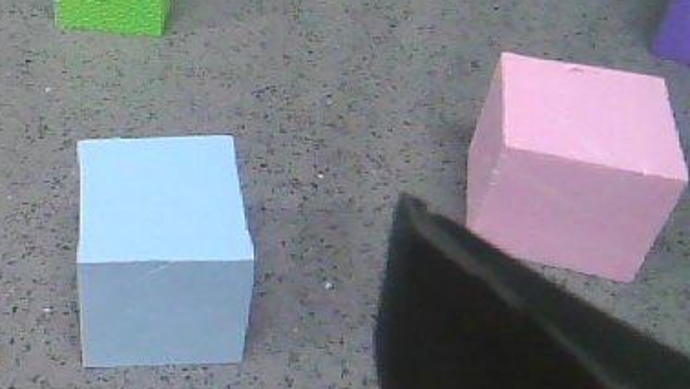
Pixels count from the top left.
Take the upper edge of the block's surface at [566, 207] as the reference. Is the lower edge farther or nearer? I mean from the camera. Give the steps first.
Normal (right, down, forward): (-0.14, 0.70, -0.70)
Result: farther
